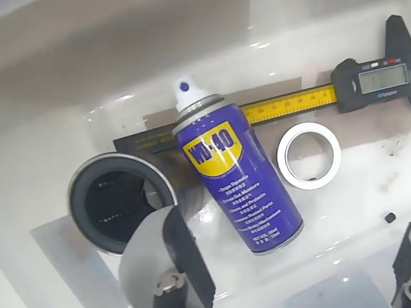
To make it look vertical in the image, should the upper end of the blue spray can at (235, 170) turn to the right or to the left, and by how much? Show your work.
Ends: upper (178, 79); lower (283, 246)
Result: turn it 32° to the right
